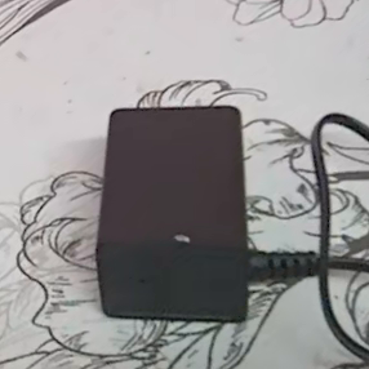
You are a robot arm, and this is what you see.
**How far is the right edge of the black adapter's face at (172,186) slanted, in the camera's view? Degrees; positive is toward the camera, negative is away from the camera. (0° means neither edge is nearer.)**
3

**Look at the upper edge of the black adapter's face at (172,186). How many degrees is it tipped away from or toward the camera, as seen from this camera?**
away by 47 degrees

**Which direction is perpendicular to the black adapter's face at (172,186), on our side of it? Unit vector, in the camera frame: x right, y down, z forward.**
(-0.03, -0.73, -0.68)

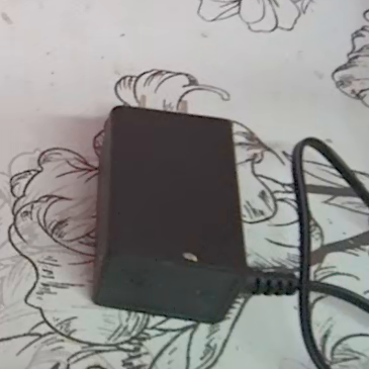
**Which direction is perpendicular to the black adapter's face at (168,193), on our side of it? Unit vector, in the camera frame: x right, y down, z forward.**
(0.23, -0.61, -0.75)

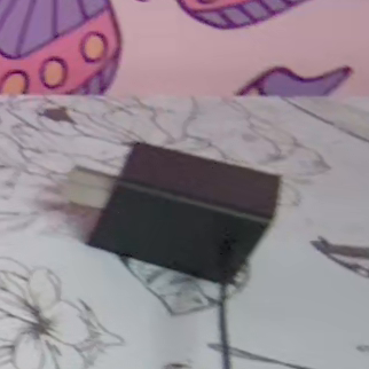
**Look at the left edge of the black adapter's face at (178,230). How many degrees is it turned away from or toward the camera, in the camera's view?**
away by 5 degrees

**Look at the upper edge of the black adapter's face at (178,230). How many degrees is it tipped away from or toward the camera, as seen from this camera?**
toward by 27 degrees

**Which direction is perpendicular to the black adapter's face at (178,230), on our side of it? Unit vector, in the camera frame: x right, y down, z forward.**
(-0.08, 0.41, -0.91)

